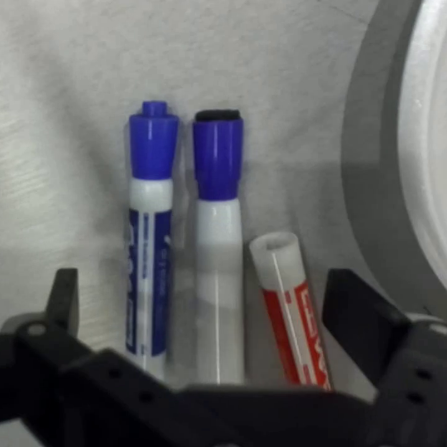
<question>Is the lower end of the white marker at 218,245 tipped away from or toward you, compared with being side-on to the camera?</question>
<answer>Away</answer>
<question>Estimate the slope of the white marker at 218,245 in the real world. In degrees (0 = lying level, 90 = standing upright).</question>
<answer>3°</answer>
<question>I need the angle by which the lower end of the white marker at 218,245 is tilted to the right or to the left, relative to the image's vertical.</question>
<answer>0°</answer>
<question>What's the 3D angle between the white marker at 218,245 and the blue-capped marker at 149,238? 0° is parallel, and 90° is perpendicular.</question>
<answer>7°</answer>
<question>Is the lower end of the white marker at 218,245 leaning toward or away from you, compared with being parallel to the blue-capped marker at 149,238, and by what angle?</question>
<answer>5° away</answer>
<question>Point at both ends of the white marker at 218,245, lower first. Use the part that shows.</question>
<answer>219,383 and 218,110</answer>
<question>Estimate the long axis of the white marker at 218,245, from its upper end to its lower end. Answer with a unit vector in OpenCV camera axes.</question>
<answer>[0.00, 0.93, 0.37]</answer>
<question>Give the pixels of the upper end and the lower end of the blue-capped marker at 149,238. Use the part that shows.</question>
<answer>152,101 and 145,378</answer>
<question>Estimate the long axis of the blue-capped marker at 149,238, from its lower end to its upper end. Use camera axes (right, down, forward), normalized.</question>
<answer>[0.07, -0.95, -0.29]</answer>
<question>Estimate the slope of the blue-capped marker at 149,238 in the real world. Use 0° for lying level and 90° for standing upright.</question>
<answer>1°</answer>
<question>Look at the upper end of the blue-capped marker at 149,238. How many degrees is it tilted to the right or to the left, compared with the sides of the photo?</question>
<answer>2° right</answer>
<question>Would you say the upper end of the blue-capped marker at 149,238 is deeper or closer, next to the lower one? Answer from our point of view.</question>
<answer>Closer</answer>
